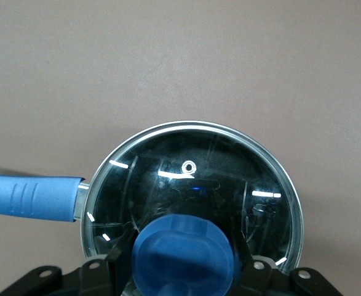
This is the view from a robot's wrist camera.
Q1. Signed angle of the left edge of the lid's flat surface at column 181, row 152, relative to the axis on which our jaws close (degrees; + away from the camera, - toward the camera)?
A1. 1

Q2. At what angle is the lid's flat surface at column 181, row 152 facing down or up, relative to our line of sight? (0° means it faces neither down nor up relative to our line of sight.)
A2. 2 deg down

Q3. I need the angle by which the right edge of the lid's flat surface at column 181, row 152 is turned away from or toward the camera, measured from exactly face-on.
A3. 6 deg toward the camera

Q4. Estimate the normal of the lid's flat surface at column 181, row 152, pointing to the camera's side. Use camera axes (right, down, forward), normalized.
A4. [-0.10, 0.01, -0.99]

